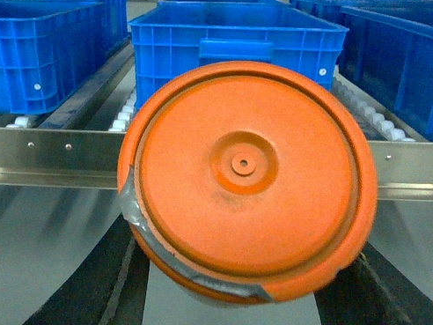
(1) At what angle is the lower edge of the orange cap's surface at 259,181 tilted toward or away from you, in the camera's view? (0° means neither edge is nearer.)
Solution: Toward me by 3°.
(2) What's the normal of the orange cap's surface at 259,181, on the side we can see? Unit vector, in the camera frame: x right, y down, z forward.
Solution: (0.05, -0.11, -0.99)
